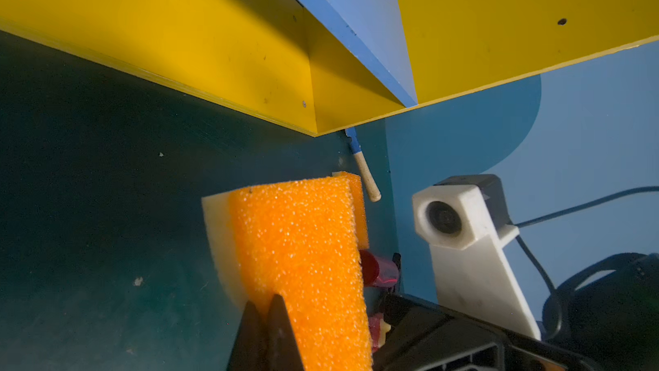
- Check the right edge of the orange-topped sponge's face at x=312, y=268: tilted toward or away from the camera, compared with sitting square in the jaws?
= Away from the camera
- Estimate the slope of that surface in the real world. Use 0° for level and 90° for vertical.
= 20°
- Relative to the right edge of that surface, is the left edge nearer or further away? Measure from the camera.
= Nearer
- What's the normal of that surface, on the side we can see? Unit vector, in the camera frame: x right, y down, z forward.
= [0.69, -0.10, -0.72]
